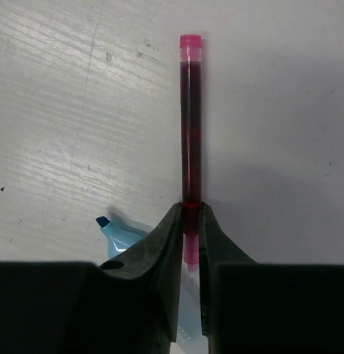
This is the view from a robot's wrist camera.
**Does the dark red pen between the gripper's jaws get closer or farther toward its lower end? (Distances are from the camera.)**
farther

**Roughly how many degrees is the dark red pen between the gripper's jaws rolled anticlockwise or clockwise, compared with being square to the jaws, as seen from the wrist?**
1 degree clockwise

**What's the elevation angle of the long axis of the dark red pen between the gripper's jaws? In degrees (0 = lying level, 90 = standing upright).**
1 degree

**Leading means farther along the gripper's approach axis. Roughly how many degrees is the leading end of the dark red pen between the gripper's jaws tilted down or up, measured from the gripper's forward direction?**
56 degrees up

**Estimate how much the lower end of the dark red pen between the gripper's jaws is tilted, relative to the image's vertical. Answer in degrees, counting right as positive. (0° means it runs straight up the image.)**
0

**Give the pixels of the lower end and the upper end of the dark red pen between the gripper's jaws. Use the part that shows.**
column 191, row 270 and column 192, row 34

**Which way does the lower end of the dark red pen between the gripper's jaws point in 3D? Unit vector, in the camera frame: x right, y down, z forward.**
[0.01, 0.96, 0.28]

